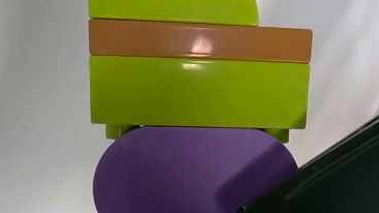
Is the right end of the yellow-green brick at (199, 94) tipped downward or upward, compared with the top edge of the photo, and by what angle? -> Downward by 2°
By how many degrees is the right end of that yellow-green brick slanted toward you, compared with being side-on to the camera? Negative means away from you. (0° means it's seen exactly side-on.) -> -3
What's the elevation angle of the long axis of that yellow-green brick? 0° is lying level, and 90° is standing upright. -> 28°
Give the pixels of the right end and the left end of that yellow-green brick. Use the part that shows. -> (307, 98) and (90, 90)
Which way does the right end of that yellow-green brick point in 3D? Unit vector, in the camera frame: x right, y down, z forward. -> (1.00, 0.03, 0.02)
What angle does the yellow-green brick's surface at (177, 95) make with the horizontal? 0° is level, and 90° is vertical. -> 29°
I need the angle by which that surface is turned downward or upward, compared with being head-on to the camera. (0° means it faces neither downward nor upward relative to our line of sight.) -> Upward by 3°
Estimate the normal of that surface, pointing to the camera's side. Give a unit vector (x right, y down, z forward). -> (0.01, -0.04, -1.00)
